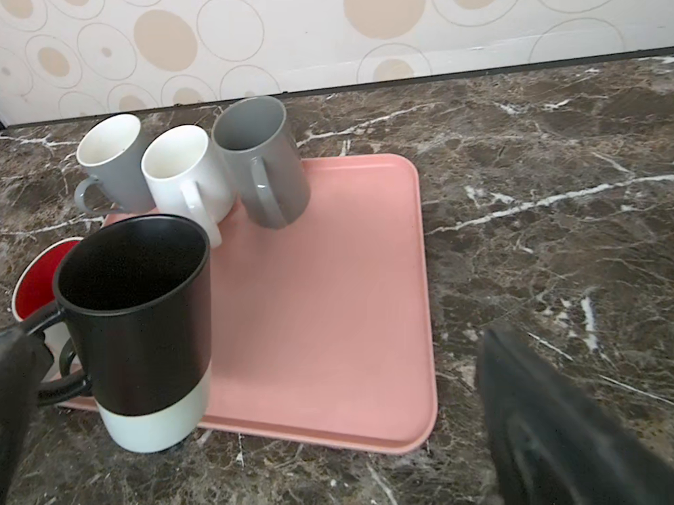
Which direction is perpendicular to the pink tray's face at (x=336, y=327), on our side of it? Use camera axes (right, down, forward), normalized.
[-0.19, -0.55, -0.81]
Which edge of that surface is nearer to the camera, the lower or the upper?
lower
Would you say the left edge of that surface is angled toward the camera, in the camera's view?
no
